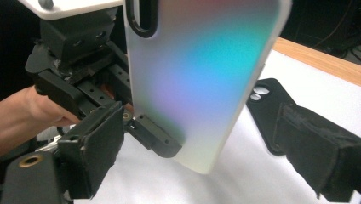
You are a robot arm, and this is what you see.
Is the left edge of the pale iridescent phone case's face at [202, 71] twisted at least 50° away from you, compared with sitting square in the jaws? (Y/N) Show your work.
Normal (right, down, forward): [-0.49, 0.55, -0.68]
Line between the fingertips: [1.00, 0.01, 0.01]
Result: N

